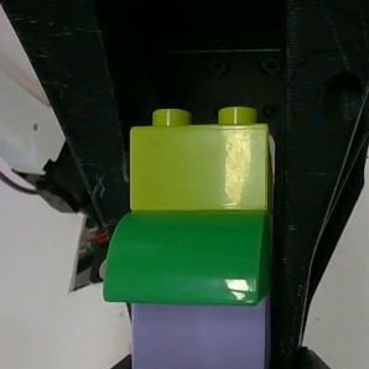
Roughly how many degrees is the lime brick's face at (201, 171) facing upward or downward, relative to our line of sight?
3 deg up

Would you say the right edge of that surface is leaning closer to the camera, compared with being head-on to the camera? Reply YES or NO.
YES

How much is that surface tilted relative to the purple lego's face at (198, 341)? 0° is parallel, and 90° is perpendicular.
1 deg

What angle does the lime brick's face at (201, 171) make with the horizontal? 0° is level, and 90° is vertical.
40 deg

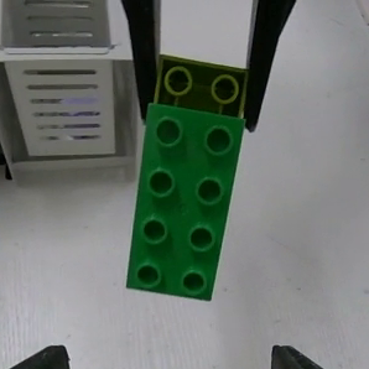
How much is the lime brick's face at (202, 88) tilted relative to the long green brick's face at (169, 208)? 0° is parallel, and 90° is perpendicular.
5 deg

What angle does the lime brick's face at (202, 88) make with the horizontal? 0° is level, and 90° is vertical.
40 deg

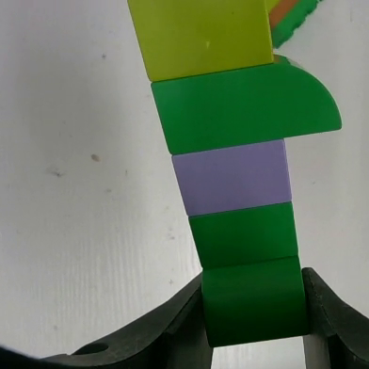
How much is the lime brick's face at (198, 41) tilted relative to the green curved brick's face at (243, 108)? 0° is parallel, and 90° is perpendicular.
6 deg

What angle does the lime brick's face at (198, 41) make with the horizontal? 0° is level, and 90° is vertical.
31 deg

